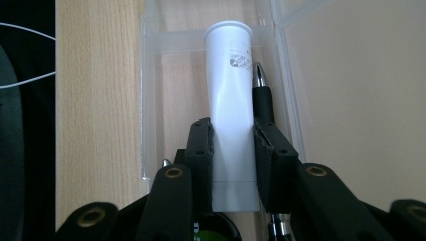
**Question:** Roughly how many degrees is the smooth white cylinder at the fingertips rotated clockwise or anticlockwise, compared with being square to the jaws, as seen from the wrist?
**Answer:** Anticlockwise by 2 degrees

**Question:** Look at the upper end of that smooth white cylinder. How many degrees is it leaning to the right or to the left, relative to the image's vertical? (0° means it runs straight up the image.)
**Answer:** Left by 2 degrees

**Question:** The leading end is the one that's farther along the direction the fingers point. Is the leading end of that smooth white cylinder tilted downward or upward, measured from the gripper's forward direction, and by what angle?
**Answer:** Up by 68 degrees

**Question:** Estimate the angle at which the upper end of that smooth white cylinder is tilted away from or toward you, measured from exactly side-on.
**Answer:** Away by 7 degrees

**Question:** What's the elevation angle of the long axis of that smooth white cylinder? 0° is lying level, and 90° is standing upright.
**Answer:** 7 degrees

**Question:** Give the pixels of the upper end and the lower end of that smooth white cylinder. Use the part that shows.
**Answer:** (226,21) and (233,211)

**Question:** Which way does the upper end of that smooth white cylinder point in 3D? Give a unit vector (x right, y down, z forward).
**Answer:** [-0.03, -1.00, 0.09]

